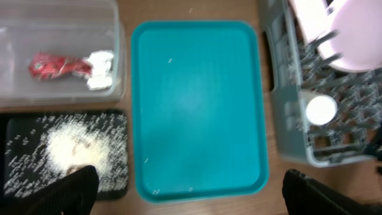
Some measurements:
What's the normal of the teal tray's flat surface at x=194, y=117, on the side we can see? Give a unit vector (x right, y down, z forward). x=0.10, y=-0.08, z=-0.99
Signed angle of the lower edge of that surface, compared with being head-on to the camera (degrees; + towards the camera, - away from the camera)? 2
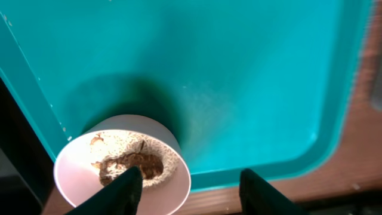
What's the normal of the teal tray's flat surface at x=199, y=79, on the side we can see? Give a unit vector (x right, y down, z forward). x=0.04, y=0.46, z=-0.88
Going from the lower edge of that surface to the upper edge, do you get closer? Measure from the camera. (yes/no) yes
